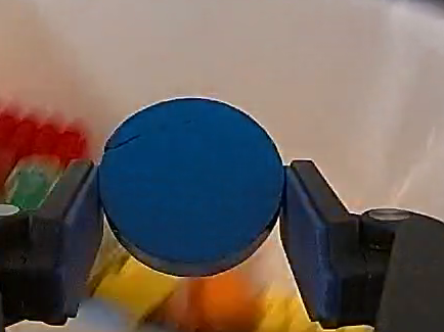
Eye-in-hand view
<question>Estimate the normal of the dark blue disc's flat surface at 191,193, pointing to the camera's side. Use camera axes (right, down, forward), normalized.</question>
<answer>x=0.03, y=-0.12, z=-0.99</answer>
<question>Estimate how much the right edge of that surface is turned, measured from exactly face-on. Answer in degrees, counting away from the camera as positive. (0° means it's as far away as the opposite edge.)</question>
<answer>0</answer>
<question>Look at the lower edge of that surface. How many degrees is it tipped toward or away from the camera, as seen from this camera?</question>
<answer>toward by 5 degrees</answer>
